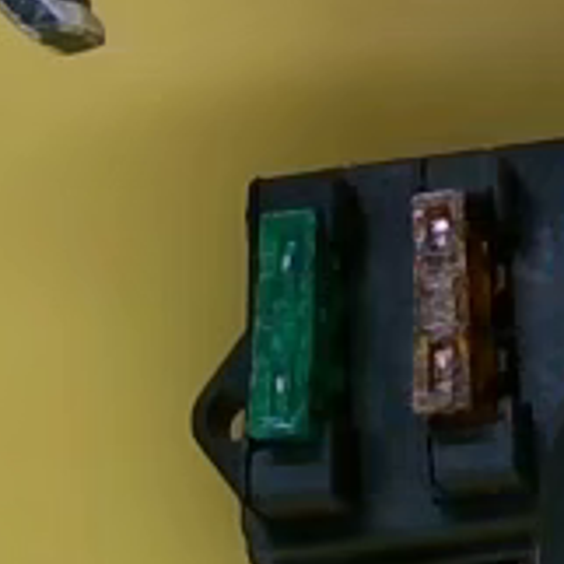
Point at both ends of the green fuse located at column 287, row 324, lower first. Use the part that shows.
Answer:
column 281, row 440 and column 294, row 211
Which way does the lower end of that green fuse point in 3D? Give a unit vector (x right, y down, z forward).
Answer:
x=-0.04, y=0.89, z=-0.46
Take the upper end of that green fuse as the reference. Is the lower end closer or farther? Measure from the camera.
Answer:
Closer
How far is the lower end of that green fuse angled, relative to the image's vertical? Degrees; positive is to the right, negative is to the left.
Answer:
-3
